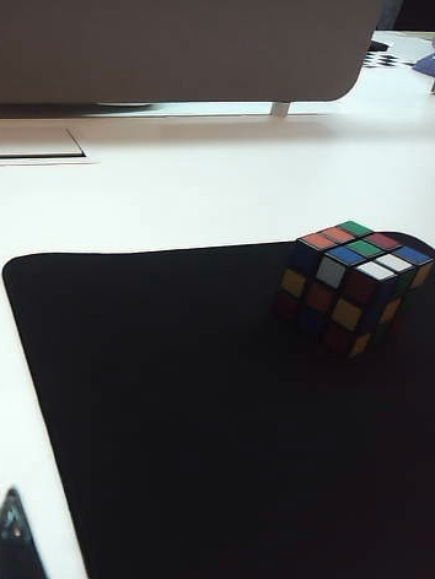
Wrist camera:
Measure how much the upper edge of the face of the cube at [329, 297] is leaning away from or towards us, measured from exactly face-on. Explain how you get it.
Normal (right, down, forward): [-0.67, 0.25, -0.70]
Result: towards by 18°
